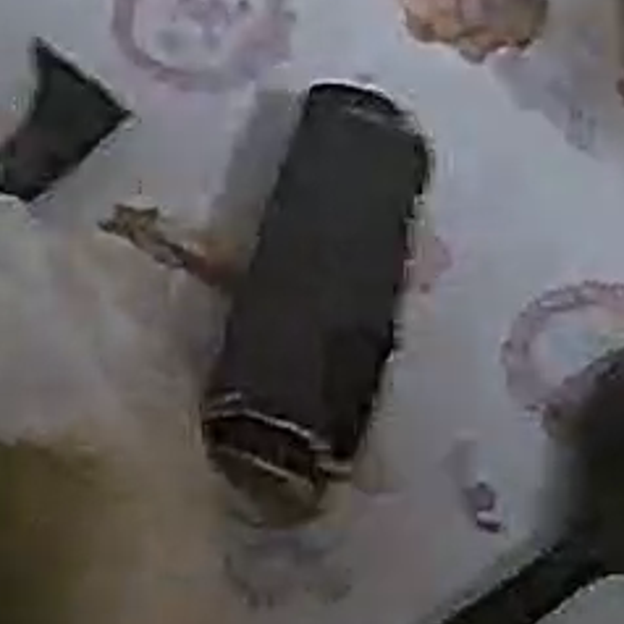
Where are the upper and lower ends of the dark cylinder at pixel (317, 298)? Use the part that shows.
(364, 87) and (260, 506)
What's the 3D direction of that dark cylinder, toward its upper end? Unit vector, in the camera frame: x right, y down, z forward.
(0.20, -0.78, 0.59)
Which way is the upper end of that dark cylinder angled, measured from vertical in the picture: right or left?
right
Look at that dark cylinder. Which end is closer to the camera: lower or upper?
the lower end
